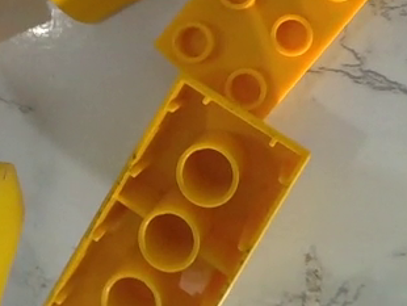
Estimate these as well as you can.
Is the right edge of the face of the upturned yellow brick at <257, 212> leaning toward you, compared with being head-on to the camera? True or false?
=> True.
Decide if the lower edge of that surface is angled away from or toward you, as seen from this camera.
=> Away from me.
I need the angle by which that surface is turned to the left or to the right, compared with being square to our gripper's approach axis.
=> To the left by 15°.
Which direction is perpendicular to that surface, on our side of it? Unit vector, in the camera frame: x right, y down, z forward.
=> (-0.28, 0.17, -0.94)
